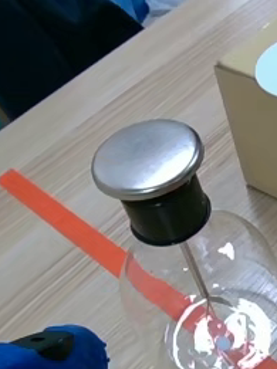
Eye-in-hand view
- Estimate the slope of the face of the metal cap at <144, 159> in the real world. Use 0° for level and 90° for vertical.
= 3°
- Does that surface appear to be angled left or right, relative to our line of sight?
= left
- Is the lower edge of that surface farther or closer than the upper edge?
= closer
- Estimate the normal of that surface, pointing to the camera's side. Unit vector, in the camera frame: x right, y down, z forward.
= x=-0.30, y=-0.70, z=-0.65
